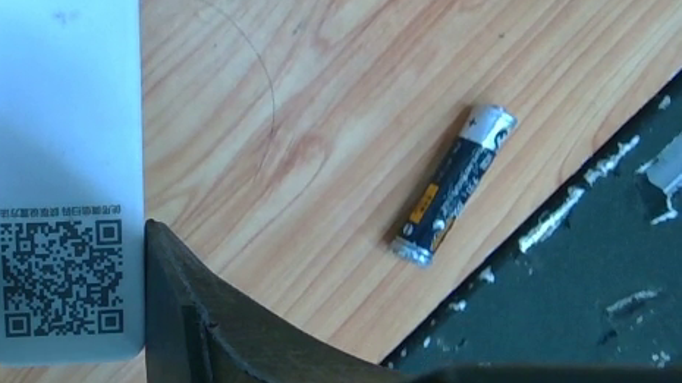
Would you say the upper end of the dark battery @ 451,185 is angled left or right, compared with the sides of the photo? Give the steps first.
Ends: upper 498,106; lower 406,260
Result: right
